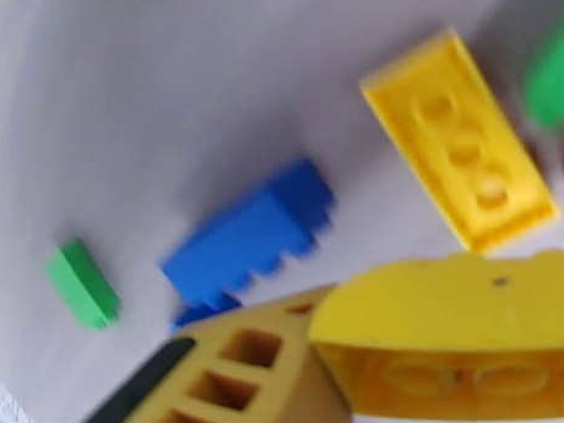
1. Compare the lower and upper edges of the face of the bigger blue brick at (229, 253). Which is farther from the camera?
the lower edge
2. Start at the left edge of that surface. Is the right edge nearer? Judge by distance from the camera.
yes
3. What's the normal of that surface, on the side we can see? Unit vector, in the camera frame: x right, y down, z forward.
[-0.37, 0.42, -0.83]
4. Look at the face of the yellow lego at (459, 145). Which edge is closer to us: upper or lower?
the upper edge
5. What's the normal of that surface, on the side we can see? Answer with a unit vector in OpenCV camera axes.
[-0.40, 0.44, -0.80]
